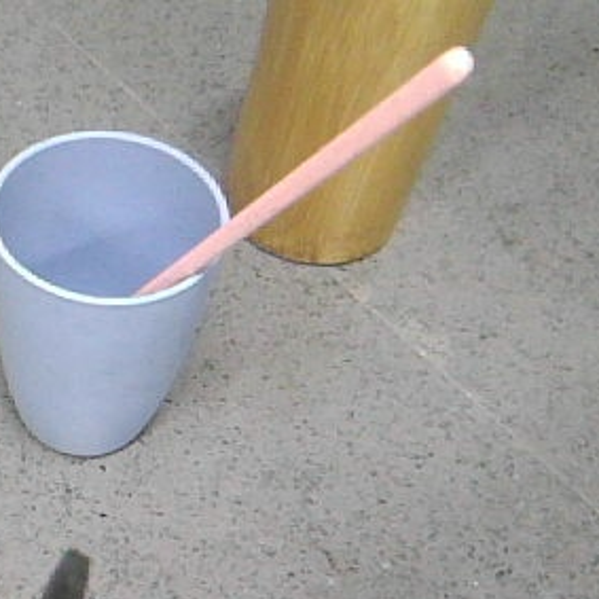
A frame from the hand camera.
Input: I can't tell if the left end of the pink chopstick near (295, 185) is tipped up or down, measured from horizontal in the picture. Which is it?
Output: Down.
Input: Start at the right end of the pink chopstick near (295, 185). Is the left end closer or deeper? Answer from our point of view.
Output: Deeper.
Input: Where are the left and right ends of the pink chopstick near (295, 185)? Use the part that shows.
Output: (142, 300) and (470, 53)
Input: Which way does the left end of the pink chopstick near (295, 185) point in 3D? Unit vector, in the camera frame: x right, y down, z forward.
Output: x=-0.61, y=0.36, z=0.70
